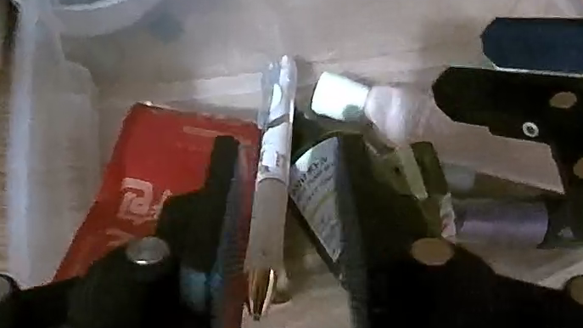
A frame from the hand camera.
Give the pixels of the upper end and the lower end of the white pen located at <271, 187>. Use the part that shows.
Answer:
<282, 55> and <260, 319>
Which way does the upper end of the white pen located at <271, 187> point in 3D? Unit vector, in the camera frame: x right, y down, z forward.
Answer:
(0.02, -0.66, 0.75)
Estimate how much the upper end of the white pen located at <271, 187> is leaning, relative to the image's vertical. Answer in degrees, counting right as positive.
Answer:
5
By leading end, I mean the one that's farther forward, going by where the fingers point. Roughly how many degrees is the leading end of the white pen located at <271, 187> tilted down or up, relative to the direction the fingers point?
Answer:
10 deg up
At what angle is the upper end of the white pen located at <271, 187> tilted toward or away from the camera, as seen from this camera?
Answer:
50 deg away from the camera
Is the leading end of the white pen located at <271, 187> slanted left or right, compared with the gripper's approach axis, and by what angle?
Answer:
2 deg right
